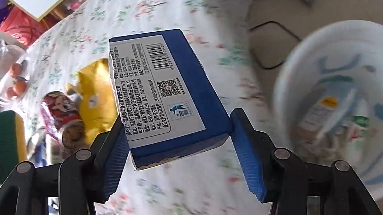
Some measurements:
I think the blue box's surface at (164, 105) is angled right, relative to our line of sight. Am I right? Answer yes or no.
Yes.
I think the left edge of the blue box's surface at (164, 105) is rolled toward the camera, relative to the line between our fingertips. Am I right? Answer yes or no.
Yes.
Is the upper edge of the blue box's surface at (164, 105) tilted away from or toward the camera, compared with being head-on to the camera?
Away from the camera.
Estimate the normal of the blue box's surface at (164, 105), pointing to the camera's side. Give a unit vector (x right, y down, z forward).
x=0.24, y=-0.47, z=-0.85
